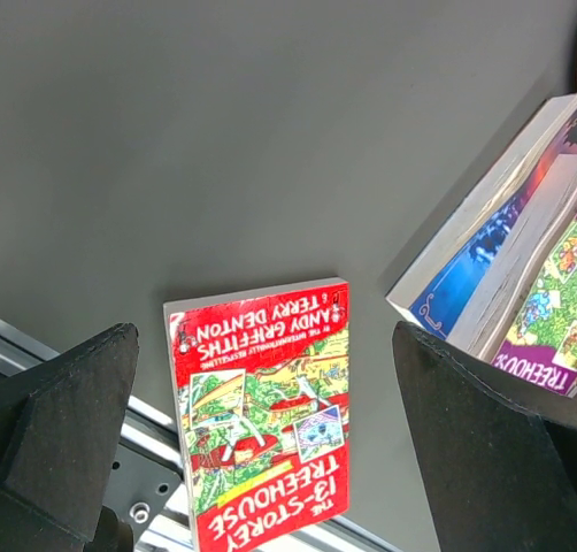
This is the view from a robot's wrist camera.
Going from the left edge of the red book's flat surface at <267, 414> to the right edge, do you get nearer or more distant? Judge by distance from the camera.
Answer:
more distant
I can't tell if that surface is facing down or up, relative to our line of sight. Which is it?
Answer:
down
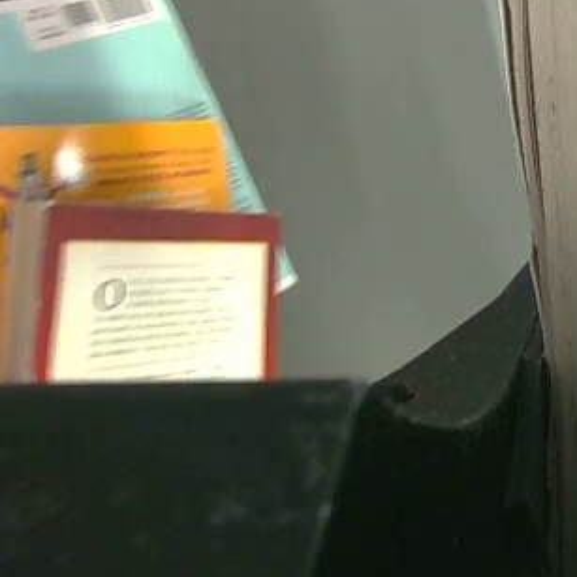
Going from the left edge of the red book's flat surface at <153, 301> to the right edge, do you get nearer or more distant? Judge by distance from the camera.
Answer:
more distant
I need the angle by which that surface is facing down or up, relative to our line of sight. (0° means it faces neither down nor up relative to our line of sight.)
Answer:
down by 3°
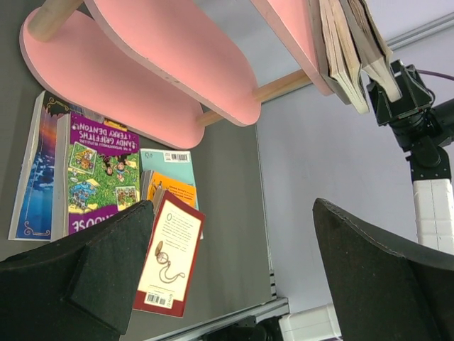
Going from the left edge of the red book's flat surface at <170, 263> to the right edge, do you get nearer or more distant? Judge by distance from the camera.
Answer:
more distant
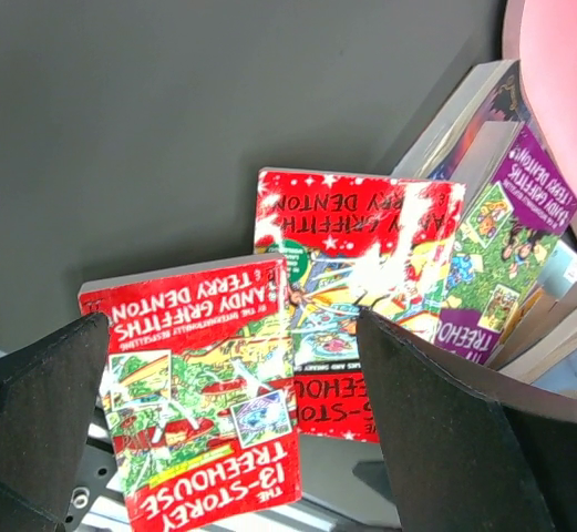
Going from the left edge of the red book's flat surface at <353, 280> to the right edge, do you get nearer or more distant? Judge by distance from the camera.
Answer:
more distant
